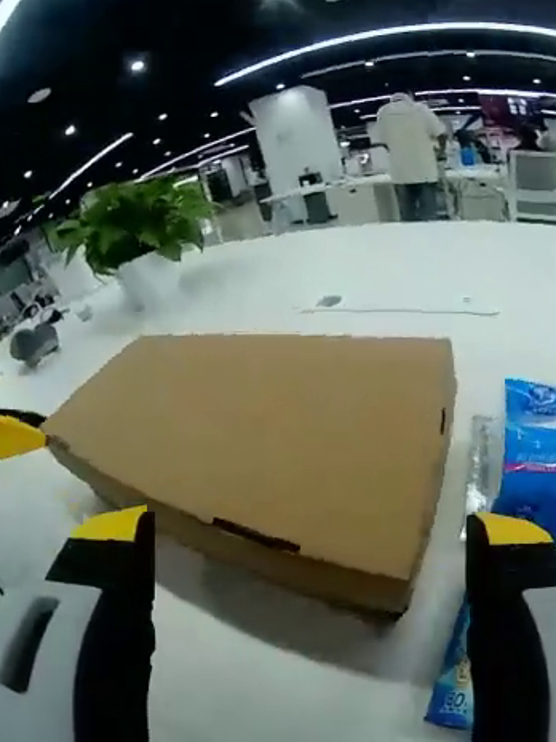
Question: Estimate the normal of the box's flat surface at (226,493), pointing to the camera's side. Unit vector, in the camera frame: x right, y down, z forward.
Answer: (-0.27, -0.78, -0.56)

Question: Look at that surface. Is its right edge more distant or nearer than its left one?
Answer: Nearer.

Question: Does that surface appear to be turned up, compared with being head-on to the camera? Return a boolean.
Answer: True

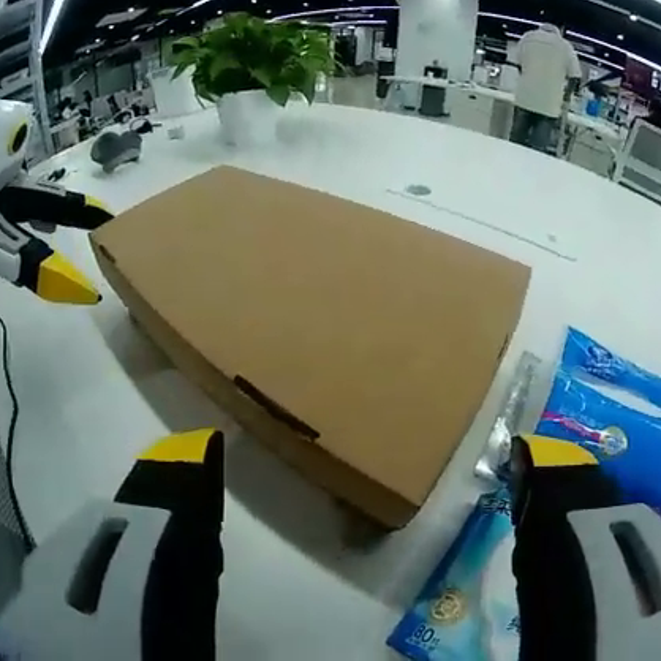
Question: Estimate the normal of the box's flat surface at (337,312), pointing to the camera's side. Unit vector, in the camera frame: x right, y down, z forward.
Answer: (-0.05, -0.66, -0.75)

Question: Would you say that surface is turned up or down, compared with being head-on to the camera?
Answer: Up.

